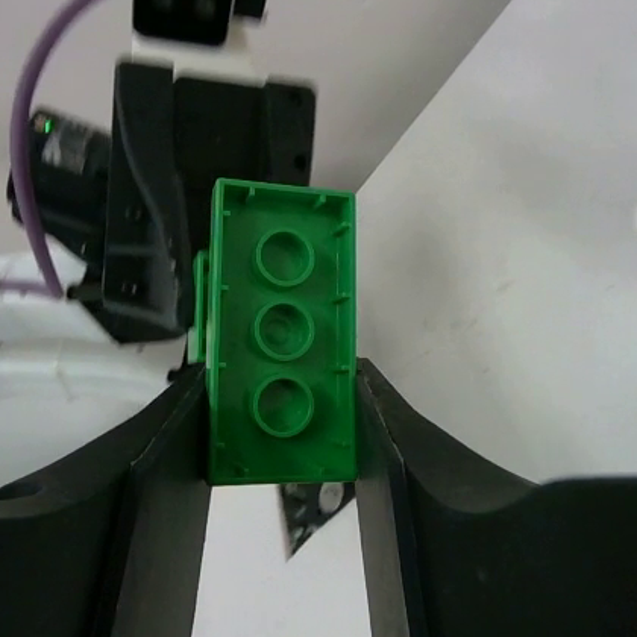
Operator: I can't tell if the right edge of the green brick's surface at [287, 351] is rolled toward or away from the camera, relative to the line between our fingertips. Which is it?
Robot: away
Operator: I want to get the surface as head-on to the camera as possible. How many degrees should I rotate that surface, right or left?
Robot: turn it 9 degrees left
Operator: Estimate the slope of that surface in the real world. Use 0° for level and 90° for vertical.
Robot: 69 degrees
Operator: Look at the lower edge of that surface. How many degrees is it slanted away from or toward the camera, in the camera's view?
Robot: 7 degrees toward
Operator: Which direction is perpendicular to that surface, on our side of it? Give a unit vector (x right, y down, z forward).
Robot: x=0.21, y=-0.17, z=-0.96
